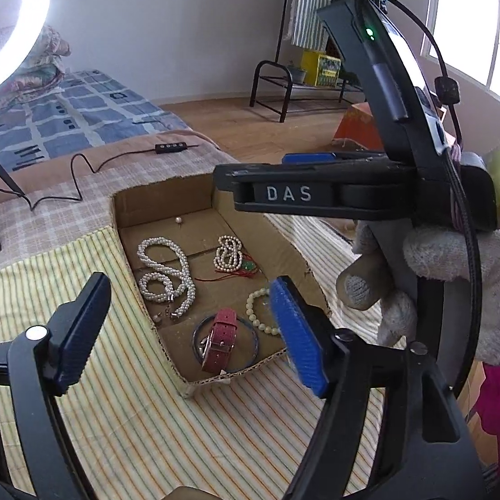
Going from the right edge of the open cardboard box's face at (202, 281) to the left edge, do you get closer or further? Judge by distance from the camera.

closer

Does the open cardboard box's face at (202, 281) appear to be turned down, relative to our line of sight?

nope

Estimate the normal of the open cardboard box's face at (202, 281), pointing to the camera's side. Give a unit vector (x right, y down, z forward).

[0.23, -0.67, -0.71]

